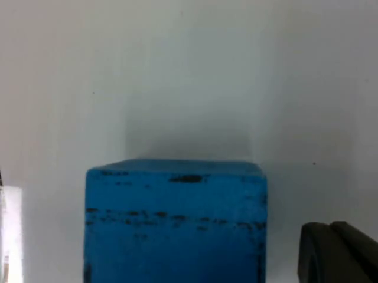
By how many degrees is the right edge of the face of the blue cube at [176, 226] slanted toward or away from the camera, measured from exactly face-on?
Toward by 9 deg
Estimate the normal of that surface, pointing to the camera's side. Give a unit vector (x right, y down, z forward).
(-0.12, -0.05, -0.99)
